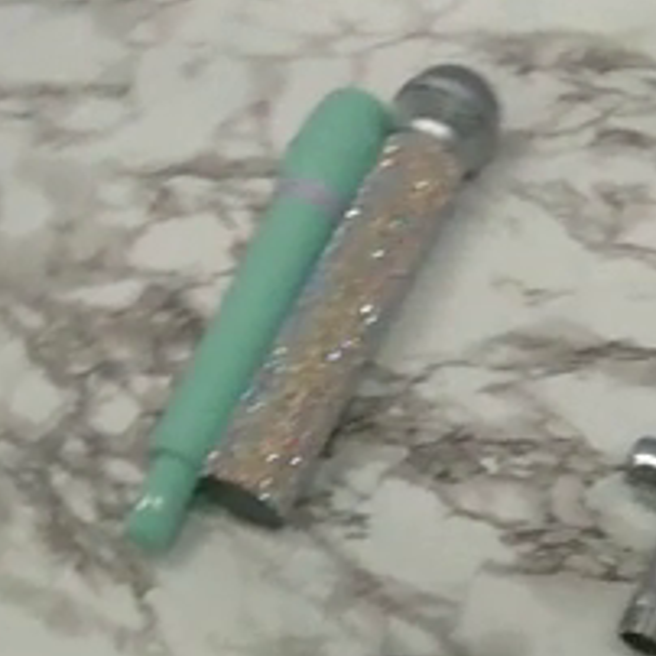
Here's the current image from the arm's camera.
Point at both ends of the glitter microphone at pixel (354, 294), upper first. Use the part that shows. (475, 73) and (235, 512)
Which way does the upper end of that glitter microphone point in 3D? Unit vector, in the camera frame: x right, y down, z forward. (0.44, -0.79, 0.43)
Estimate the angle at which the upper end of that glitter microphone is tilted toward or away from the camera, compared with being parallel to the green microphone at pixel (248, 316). 0°.
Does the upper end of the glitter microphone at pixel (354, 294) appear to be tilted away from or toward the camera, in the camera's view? Away from the camera.
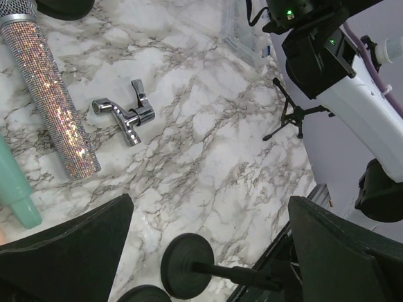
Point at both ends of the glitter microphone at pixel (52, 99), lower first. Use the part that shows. (86, 176) and (5, 0)
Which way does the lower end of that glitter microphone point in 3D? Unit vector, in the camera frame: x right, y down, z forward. (0.32, 0.94, 0.14)
